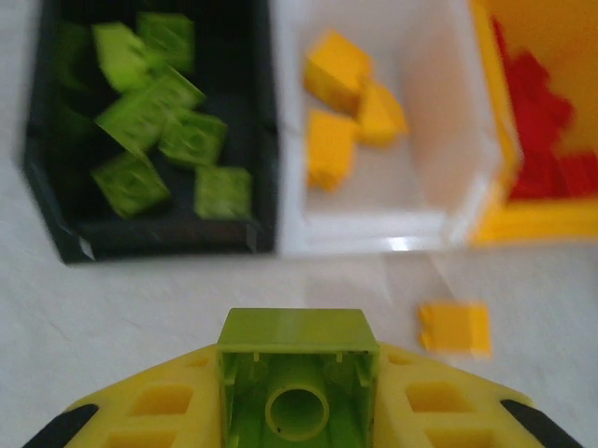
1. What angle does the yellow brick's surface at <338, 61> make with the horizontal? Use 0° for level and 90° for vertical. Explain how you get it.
Normal (right, down, forward): (0.16, -0.21, -0.96)
Up: (0.16, -0.22, -0.96)
Result: 0 deg
